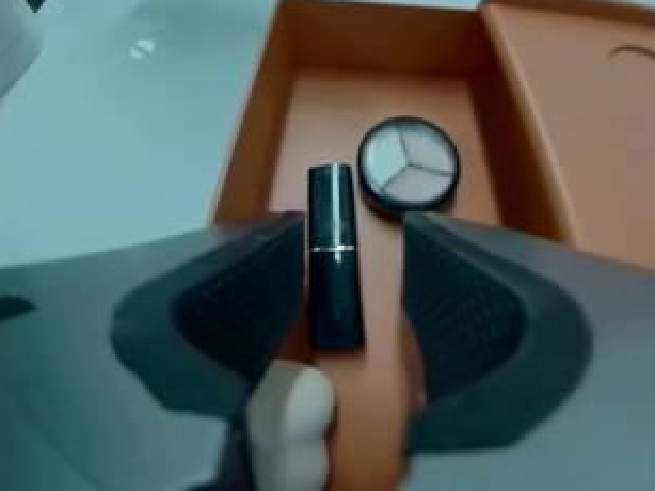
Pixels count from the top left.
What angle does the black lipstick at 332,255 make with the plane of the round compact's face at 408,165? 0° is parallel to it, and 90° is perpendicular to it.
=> 1 degree
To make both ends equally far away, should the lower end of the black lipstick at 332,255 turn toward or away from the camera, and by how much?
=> turn it 5 degrees away from the camera
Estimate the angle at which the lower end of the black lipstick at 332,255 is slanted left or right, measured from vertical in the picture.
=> 2 degrees right
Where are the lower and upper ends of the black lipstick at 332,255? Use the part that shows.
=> 335,353 and 330,165
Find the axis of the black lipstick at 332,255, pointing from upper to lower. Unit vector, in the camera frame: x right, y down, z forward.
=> x=0.02, y=0.99, z=-0.11
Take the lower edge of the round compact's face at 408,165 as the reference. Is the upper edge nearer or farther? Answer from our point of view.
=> farther
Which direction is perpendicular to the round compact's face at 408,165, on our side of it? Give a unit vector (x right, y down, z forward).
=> x=-0.04, y=-0.13, z=-0.99
